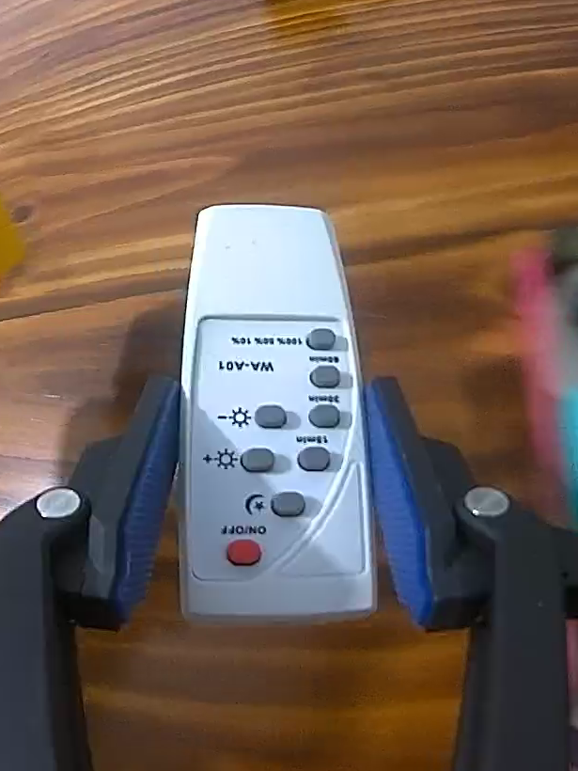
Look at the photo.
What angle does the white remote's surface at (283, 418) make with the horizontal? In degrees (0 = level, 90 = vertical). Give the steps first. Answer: Normal (right, down, forward): [0.01, -0.44, -0.90]
Up: [-0.26, -0.37, -0.89]
Result: 16°.
